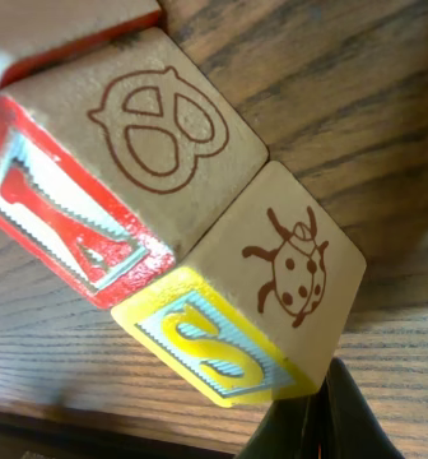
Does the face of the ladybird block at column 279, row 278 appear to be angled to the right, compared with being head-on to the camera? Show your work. Normal (right, down, forward): [0.50, -0.33, -0.80]
Result: Yes
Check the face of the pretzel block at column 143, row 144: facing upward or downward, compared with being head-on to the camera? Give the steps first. Normal (right, down, forward): [0.50, -0.33, -0.80]
Result: Up
